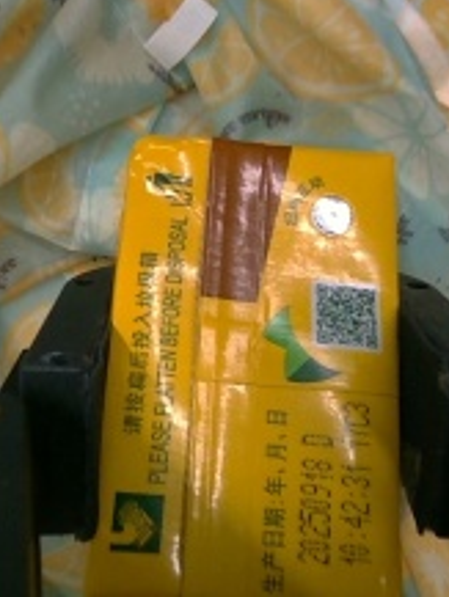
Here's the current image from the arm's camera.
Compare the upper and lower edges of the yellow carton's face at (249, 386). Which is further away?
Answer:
The upper edge.
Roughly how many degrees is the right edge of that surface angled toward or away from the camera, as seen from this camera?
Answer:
6 degrees away from the camera.
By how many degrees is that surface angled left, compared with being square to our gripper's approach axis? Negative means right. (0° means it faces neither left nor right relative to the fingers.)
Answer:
1
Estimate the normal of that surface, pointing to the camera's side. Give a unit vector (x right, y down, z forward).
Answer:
[0.06, -0.31, -0.95]
